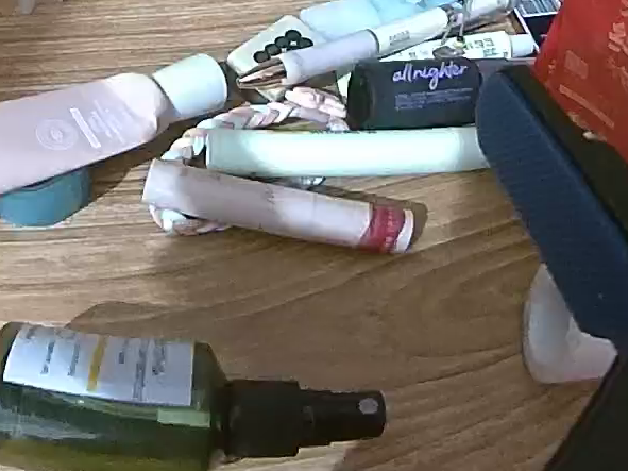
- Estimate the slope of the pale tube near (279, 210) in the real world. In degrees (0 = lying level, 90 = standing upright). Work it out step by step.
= Ends: right (412, 235); left (147, 178)
Axis, left to right (right, down, forward): [0.96, 0.21, 0.16]
Up: [0.16, -0.42, -0.89]
Result: 4°
